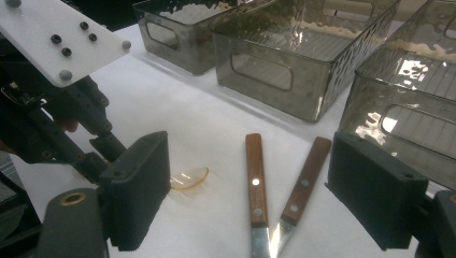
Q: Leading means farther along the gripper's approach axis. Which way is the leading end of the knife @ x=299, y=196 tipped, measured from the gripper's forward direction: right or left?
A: Right.
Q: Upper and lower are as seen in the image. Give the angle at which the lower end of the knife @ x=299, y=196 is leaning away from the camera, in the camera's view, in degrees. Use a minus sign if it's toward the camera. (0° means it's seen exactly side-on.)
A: -31
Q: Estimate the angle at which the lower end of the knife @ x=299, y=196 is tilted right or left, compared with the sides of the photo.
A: 24 degrees left.
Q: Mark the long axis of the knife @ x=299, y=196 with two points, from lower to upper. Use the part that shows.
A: x=271, y=257 and x=325, y=138
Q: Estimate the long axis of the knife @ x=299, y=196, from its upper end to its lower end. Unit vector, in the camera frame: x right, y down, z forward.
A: [-0.53, 0.64, -0.55]
